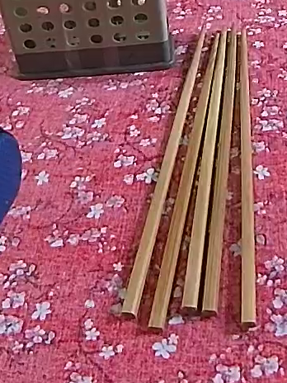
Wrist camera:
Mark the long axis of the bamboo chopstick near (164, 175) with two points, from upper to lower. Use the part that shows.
(203, 29) and (127, 318)

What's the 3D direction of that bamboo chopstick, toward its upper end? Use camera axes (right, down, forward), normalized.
(0.22, -0.75, 0.63)

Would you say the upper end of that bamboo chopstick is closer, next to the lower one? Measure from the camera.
no

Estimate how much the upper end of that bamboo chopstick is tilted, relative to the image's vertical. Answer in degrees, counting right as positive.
15

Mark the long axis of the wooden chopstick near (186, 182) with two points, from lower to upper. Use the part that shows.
(155, 330) and (217, 33)

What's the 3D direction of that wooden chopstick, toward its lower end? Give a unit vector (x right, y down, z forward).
(-0.22, 0.74, -0.63)

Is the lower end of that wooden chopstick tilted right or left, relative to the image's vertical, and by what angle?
left by 12°

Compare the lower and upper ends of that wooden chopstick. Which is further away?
upper

